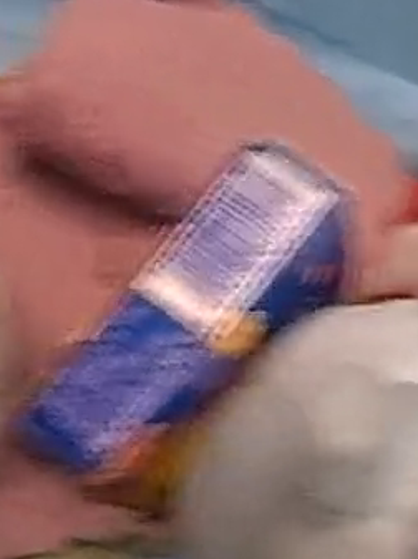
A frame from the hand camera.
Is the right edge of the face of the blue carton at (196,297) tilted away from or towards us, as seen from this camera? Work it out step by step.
Normal (right, down, forward): [-0.22, -0.27, -0.94]
Result: Towards.
